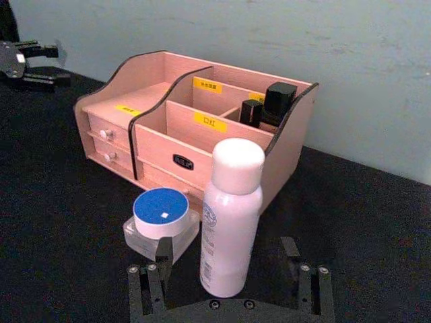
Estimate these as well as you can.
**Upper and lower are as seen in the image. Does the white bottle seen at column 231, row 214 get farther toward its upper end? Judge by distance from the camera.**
nope

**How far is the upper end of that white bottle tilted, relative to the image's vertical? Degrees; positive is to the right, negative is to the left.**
6

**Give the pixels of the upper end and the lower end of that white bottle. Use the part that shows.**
column 239, row 138 and column 223, row 297

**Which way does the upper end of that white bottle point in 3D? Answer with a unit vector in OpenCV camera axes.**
(0.05, -0.87, -0.48)

